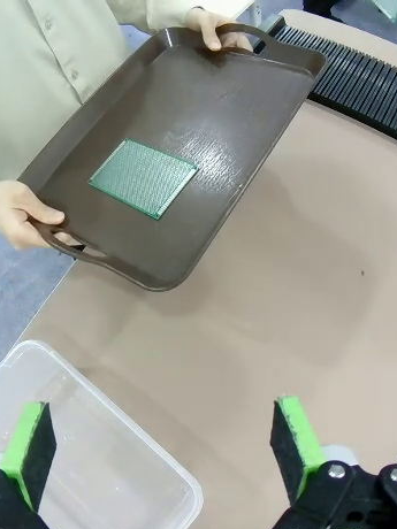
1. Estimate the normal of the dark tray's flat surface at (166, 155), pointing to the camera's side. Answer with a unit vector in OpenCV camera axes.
x=-0.22, y=-0.39, z=-0.90
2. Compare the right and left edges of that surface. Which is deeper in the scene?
the left edge
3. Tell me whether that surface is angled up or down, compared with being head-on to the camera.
up
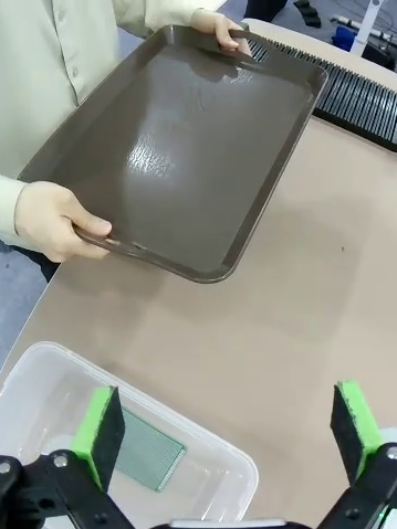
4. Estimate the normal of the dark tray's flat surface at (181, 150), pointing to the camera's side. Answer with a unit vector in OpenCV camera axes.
x=-0.04, y=-0.40, z=-0.92
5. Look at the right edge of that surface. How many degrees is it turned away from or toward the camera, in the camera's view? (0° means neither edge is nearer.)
5 degrees toward the camera
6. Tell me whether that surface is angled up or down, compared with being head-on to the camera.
up
